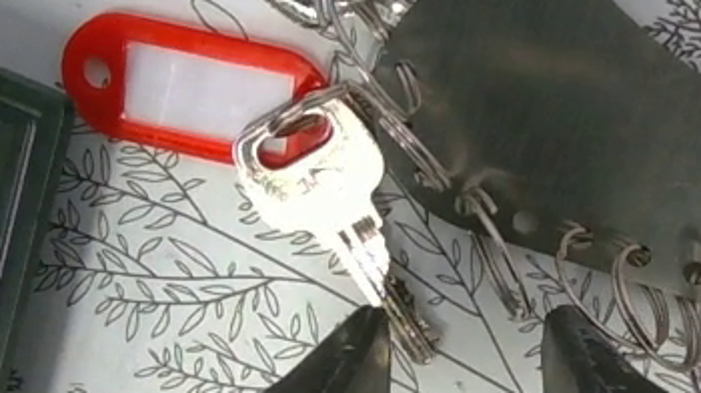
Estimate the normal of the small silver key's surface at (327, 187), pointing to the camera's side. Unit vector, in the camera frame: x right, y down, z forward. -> [-0.17, 0.26, -0.95]
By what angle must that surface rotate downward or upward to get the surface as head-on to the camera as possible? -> Turn it up by 14 degrees.
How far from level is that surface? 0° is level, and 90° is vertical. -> 4 degrees.
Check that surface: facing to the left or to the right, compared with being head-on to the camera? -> Left.
